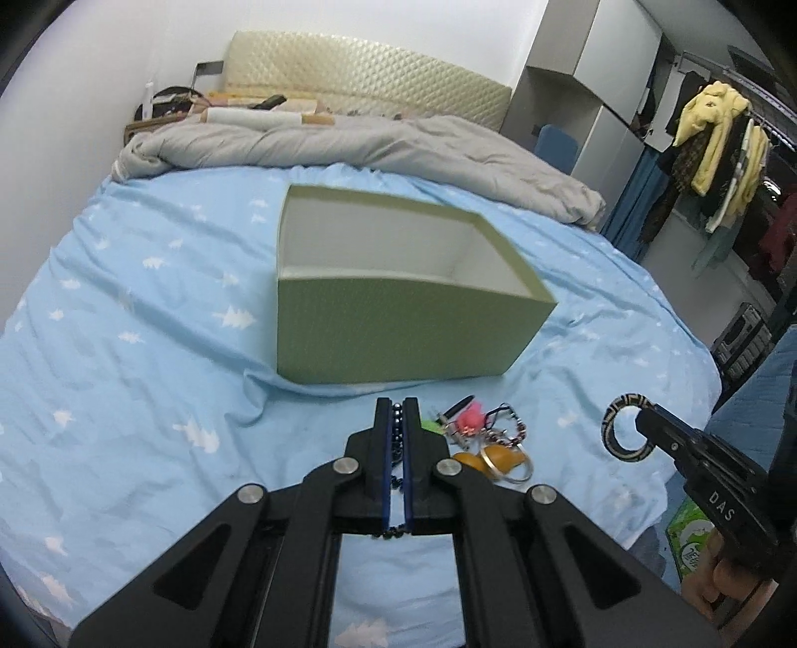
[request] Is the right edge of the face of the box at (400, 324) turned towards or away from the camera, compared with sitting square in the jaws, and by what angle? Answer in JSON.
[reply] {"direction": "away", "degrees": 14}
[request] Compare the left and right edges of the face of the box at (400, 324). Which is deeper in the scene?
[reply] The right edge.
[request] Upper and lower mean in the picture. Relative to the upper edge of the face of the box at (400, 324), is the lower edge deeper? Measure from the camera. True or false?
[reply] True.
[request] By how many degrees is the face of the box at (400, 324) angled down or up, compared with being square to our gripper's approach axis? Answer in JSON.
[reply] {"direction": "down", "degrees": 29}
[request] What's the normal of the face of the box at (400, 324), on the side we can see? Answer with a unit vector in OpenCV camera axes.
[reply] (0.25, 0.67, -0.70)
